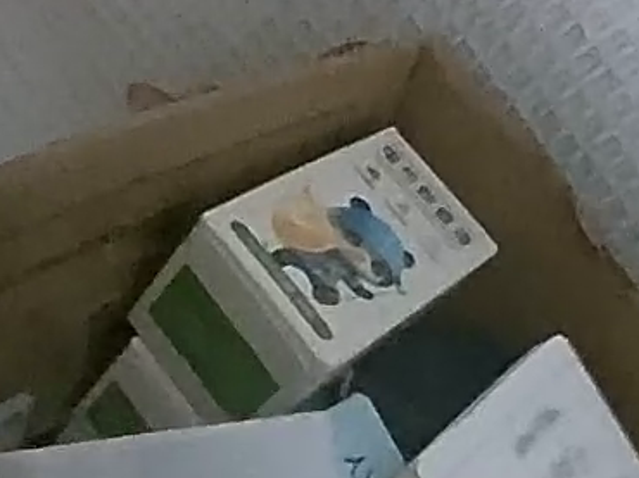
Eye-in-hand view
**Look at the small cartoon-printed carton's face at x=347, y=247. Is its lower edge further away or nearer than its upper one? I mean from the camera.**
Nearer

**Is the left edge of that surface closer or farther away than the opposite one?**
Closer

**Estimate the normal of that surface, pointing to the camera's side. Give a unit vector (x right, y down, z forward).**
(0.51, -0.56, -0.65)

